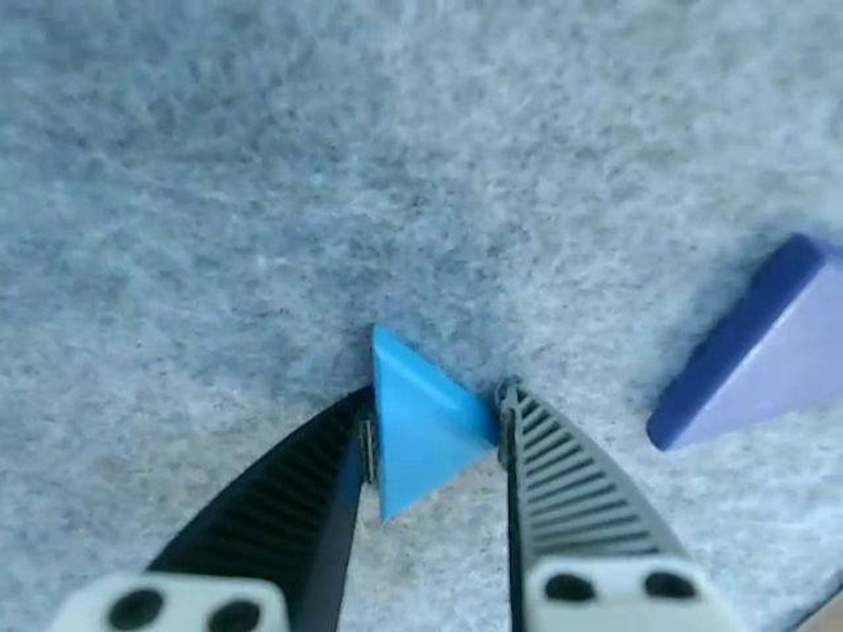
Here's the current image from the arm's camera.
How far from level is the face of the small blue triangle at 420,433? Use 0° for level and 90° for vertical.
6 deg

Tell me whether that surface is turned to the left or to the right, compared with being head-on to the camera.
right

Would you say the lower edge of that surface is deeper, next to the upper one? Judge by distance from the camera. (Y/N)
Y

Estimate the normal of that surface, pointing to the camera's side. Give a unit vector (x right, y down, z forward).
(0.11, 0.52, -0.85)

